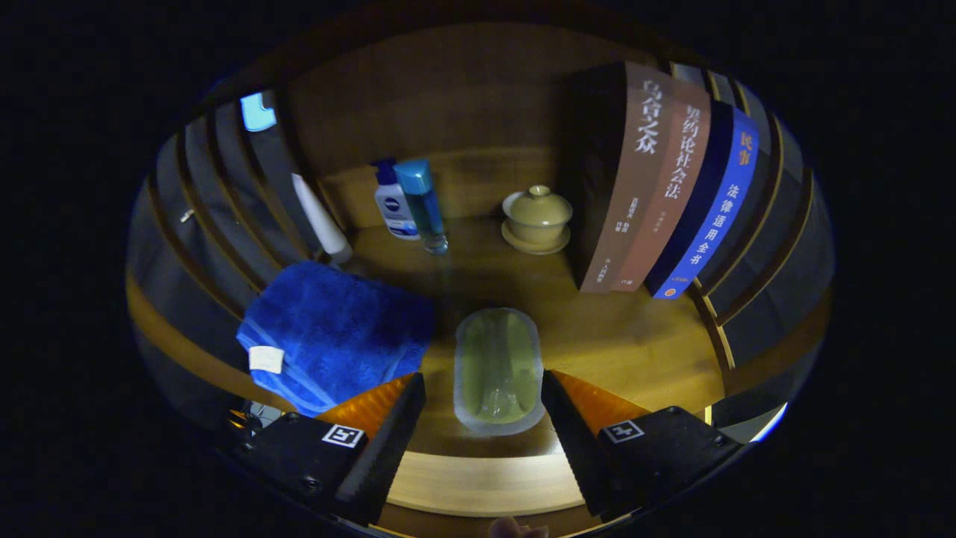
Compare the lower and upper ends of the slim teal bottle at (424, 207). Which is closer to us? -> upper
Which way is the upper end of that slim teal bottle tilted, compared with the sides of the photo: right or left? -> left
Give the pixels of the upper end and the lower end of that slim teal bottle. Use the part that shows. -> (410, 160) and (439, 255)
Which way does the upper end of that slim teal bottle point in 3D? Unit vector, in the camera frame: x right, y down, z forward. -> [-0.07, -0.63, -0.78]
